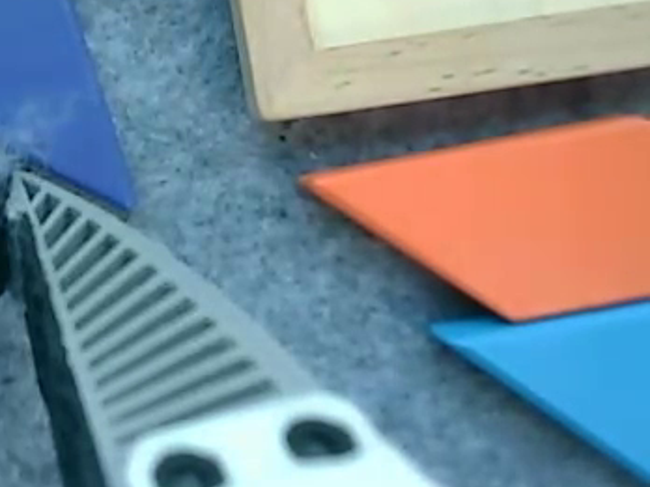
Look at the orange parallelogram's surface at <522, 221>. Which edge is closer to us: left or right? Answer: Left
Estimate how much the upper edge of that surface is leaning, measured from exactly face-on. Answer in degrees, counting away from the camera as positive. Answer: -6
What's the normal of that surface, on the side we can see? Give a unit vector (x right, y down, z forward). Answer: [0.20, 0.13, -0.97]
